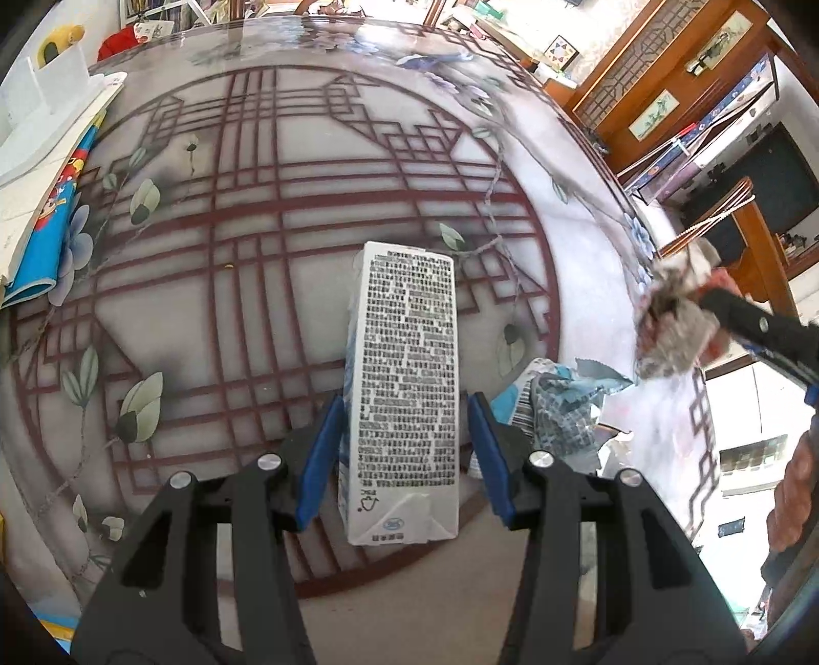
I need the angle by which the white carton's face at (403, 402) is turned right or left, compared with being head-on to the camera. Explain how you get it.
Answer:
Normal (right, down, forward): [0.21, -0.34, -0.92]
Result: 11° right
